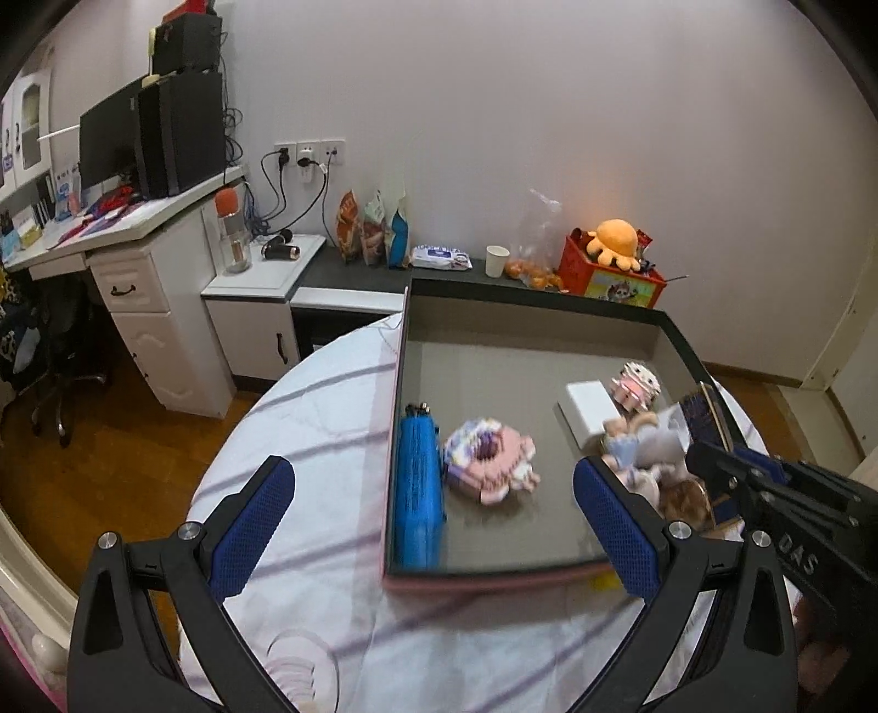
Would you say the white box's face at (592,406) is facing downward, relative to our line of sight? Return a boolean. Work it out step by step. Normal (right, down, forward): x=0.10, y=-0.73, z=-0.68
Result: False
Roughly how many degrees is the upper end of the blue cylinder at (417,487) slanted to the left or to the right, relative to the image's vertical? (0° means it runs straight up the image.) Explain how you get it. Ends: upper (418,403); lower (418,571)
Result: 0°.
